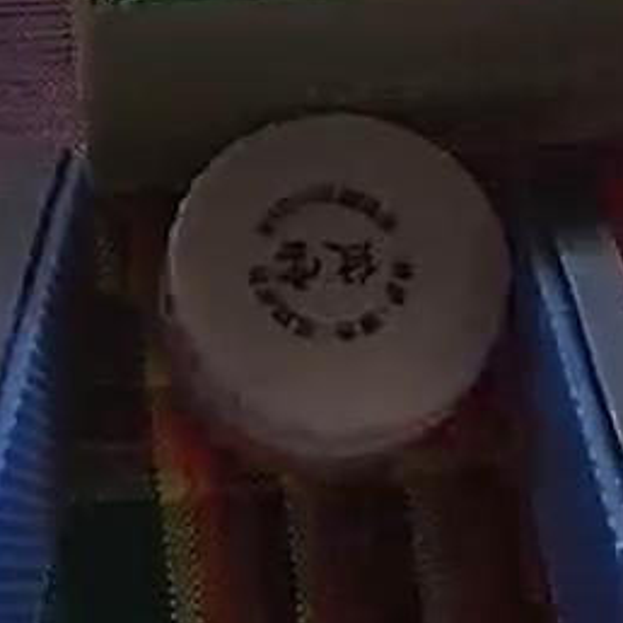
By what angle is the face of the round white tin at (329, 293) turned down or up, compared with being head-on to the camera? 11 degrees up
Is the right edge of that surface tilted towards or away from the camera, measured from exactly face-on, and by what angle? 5 degrees away from the camera
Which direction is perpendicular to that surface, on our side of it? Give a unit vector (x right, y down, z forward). (0.08, -0.18, -0.98)
